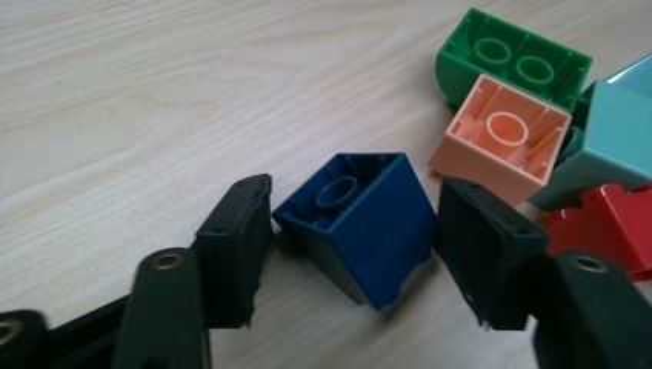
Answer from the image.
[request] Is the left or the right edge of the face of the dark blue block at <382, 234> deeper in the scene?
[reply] Right
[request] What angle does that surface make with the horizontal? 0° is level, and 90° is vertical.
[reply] 46°
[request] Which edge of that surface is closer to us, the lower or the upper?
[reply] Upper
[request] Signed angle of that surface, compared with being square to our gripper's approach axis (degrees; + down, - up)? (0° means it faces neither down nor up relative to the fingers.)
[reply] -10
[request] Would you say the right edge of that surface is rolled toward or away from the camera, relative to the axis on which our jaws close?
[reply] Away
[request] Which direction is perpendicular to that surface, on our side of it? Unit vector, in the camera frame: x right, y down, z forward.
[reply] [0.57, 0.11, -0.82]
